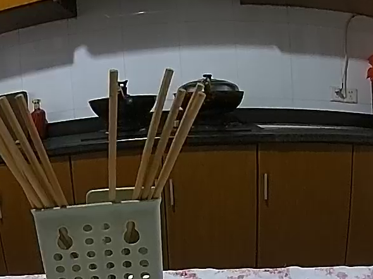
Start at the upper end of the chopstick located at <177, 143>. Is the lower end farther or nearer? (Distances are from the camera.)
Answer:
Farther
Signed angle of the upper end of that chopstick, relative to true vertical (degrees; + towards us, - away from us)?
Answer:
21
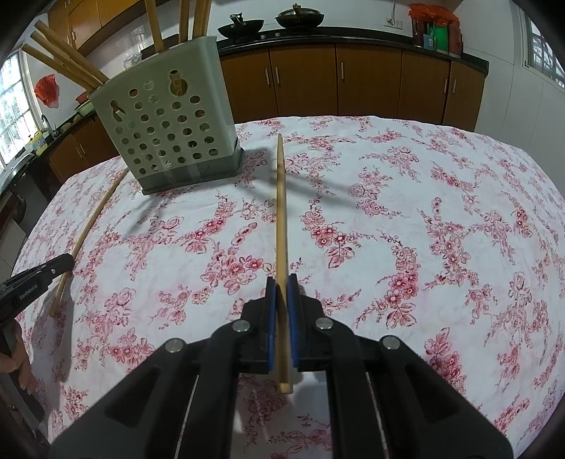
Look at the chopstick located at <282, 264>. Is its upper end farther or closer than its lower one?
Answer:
Farther
